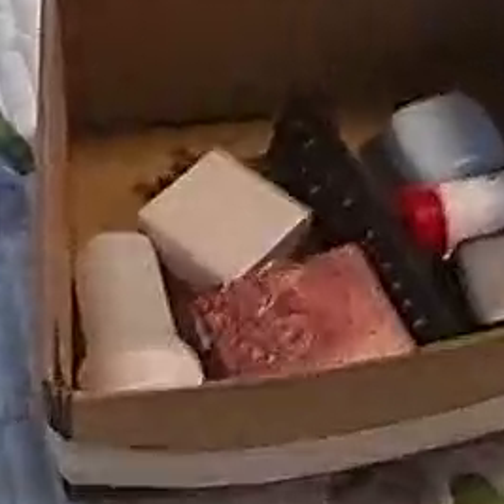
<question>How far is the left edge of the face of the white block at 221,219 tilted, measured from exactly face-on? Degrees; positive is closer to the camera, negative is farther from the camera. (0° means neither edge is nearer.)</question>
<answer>2</answer>
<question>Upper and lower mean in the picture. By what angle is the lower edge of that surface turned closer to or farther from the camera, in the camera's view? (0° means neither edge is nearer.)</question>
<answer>32 deg closer to the camera</answer>
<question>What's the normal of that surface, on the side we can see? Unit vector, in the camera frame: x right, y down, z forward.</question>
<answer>(0.05, -0.50, -0.86)</answer>
